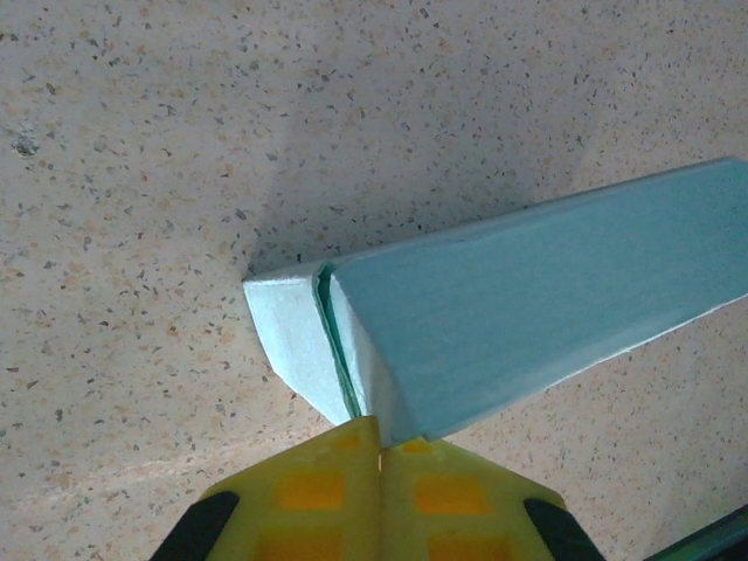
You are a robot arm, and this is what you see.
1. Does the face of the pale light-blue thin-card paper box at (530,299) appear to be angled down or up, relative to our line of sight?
Up.
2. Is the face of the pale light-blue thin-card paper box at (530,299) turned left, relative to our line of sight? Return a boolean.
False
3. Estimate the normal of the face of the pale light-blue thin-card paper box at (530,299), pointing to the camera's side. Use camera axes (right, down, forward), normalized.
(0.19, -0.51, -0.84)
